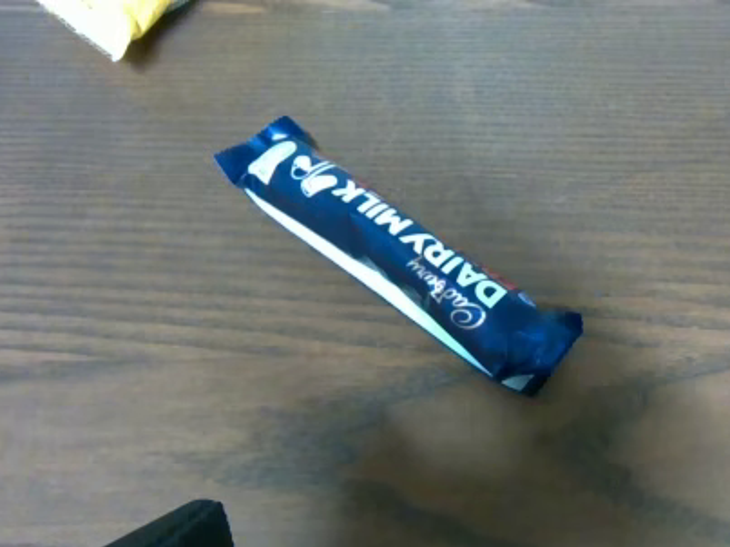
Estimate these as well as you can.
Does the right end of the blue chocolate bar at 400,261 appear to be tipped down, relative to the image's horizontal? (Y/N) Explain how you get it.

Ends: right 552,374; left 230,134
Result: Y

